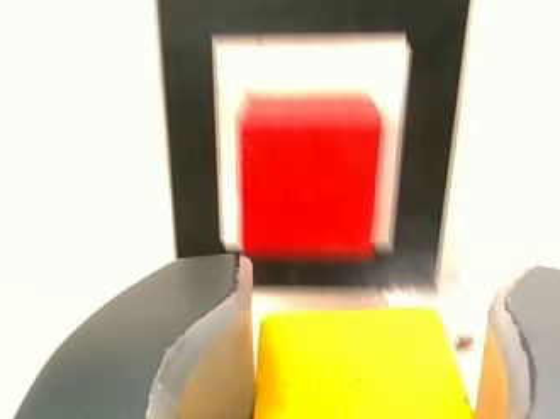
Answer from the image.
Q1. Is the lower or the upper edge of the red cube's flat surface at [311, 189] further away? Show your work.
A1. Normal (right, down, forward): (-0.04, 0.33, -0.94)
Result: Lower

